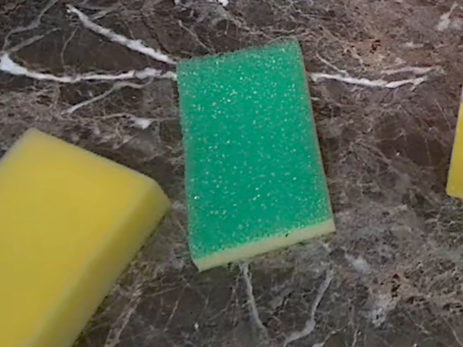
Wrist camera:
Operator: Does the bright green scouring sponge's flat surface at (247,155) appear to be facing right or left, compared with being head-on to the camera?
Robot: left
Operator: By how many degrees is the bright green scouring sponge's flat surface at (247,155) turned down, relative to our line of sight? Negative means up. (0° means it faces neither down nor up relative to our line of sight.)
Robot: -26
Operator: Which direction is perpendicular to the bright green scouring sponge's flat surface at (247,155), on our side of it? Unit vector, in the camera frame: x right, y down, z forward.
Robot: [-0.19, -0.41, -0.89]
